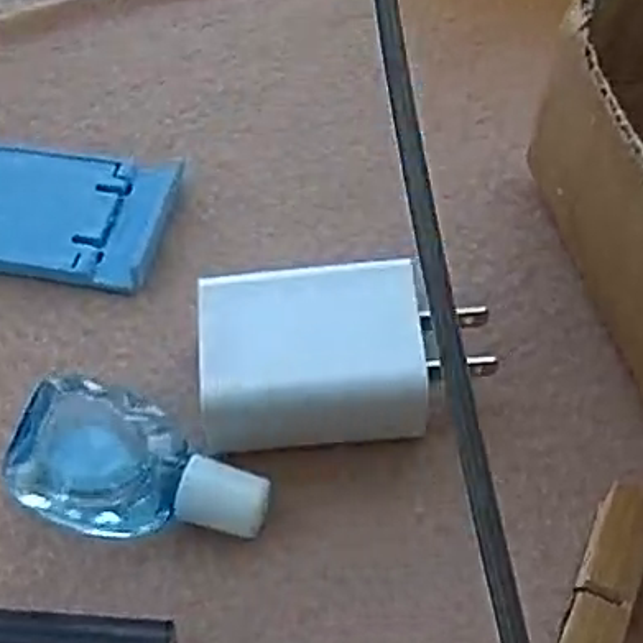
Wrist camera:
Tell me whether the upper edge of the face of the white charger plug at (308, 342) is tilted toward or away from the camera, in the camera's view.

away

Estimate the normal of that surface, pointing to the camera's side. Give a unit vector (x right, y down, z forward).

x=-0.03, y=-0.55, z=-0.84

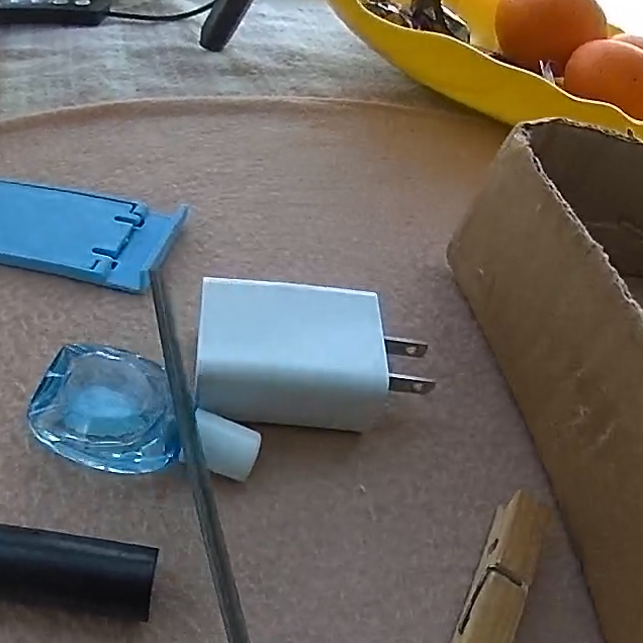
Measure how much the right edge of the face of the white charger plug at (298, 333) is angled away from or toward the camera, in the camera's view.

13 degrees away

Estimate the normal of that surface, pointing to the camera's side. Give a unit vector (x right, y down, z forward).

x=0.21, y=-0.63, z=-0.74

